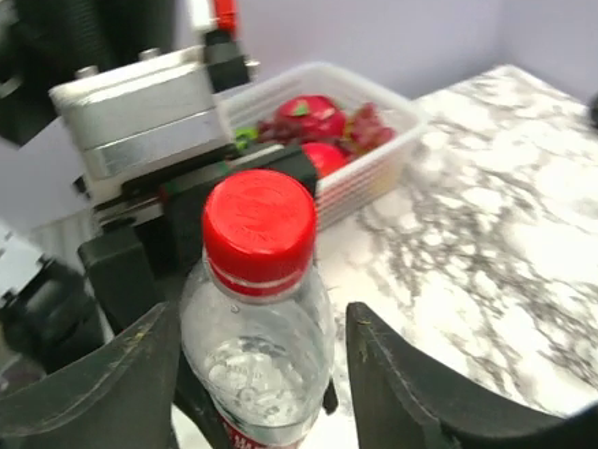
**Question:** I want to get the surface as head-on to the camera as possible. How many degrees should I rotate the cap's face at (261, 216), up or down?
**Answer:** Turn it down by 38°

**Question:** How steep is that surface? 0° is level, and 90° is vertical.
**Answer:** 17°

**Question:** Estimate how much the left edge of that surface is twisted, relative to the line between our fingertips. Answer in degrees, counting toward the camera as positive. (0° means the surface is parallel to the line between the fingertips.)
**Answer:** 4

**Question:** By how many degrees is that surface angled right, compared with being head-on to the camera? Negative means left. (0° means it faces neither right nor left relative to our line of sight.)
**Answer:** 2

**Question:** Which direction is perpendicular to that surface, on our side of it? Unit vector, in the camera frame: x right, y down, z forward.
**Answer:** x=0.08, y=-0.61, z=-0.79

